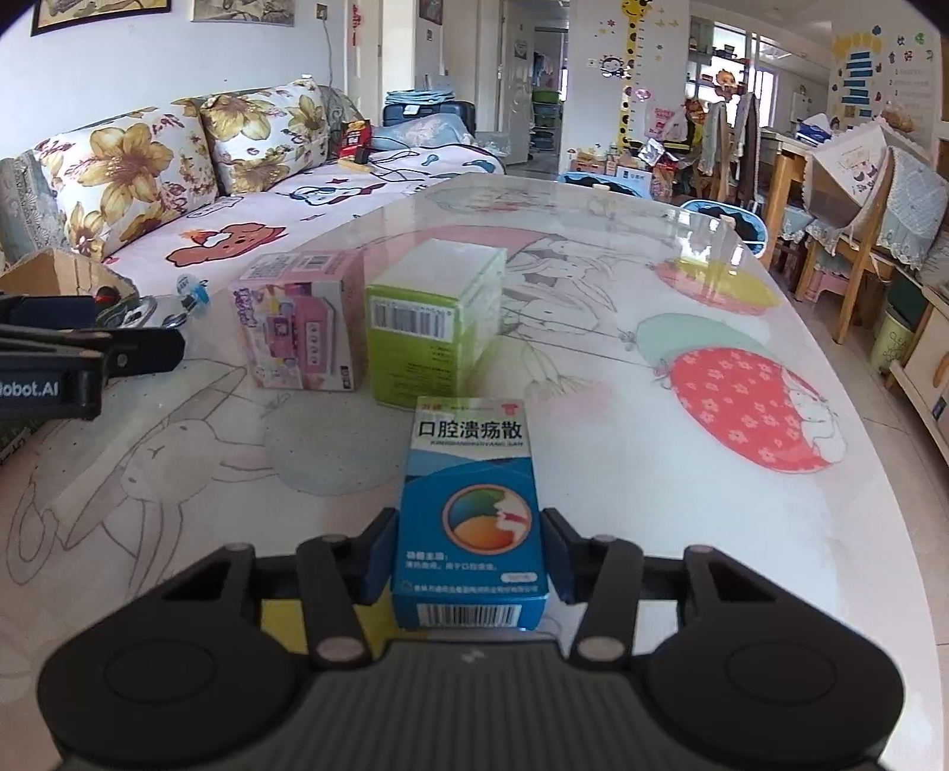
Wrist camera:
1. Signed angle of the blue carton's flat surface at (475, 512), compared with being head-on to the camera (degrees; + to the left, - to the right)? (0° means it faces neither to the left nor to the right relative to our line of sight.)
-1
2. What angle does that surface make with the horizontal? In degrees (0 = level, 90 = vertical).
2°
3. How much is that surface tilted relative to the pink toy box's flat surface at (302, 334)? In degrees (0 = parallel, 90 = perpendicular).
90°
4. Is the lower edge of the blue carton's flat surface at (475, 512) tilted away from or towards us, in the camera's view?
towards us
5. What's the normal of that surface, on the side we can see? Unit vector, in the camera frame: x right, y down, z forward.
x=0.01, y=-0.80, z=-0.60
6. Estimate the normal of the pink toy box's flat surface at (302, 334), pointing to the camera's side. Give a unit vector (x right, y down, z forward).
x=-0.03, y=0.61, z=-0.79
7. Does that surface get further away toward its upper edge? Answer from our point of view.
no
